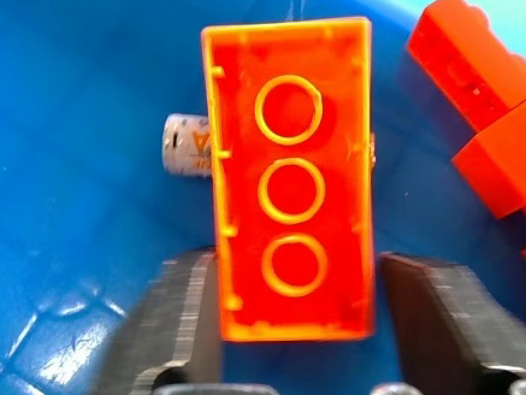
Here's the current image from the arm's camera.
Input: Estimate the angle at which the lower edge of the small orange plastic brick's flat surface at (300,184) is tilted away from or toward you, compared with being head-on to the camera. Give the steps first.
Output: Normal (right, down, forward): (-0.09, -0.02, -1.00)
Result: 3° toward.
